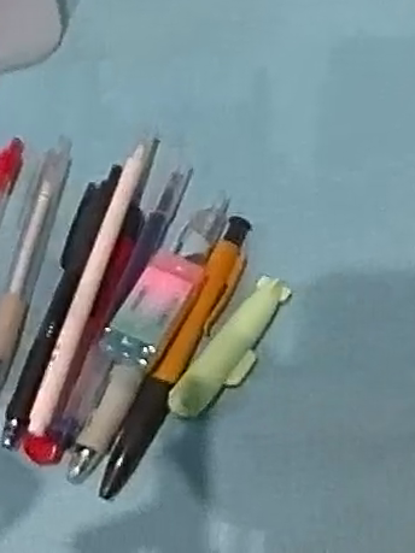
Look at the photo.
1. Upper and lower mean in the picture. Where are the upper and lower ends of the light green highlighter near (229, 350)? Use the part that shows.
(281, 281) and (176, 416)
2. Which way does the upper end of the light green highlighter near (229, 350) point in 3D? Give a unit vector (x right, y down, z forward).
[0.57, -0.75, 0.33]
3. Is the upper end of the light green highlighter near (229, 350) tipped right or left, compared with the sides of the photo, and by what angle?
Right by 38 deg
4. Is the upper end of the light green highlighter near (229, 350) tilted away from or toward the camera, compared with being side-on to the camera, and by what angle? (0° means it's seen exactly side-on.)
Away from the camera by 16 deg
